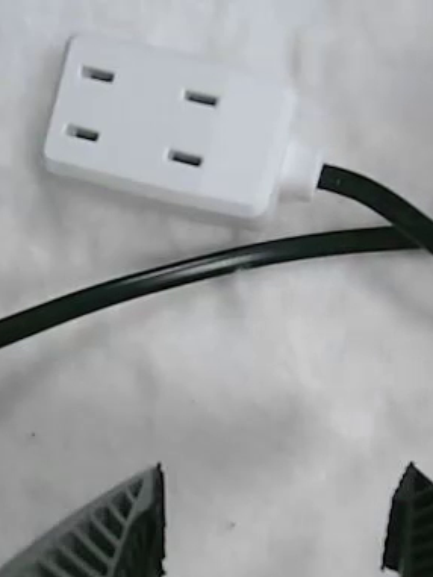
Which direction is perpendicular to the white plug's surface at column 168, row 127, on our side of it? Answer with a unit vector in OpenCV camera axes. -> (-0.17, -0.12, -0.98)
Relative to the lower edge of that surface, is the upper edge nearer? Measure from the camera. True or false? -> False
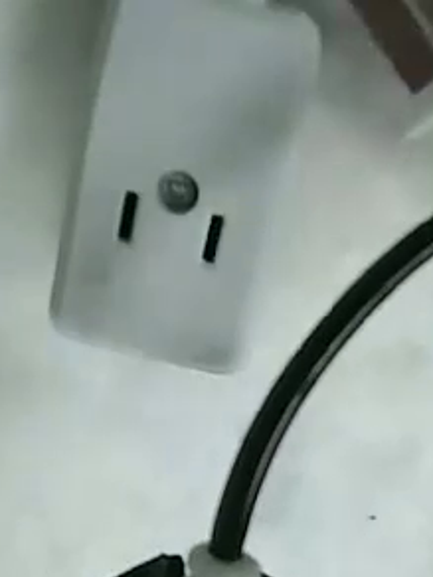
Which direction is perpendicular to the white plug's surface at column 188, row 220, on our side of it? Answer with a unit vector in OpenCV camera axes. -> (-0.07, 0.20, -0.98)
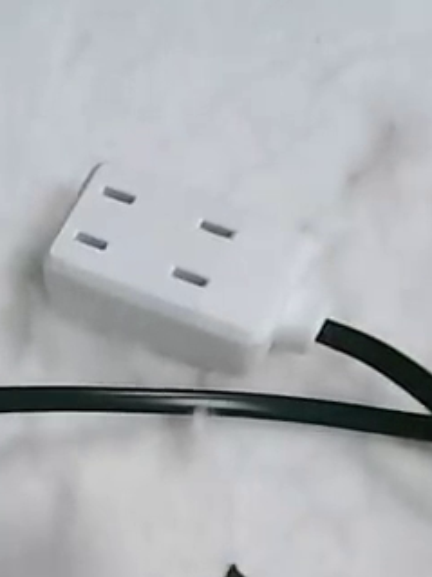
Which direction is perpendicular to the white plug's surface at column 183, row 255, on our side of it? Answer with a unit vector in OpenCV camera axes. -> (0.07, -0.44, -0.90)
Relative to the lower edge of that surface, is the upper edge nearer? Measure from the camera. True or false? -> False
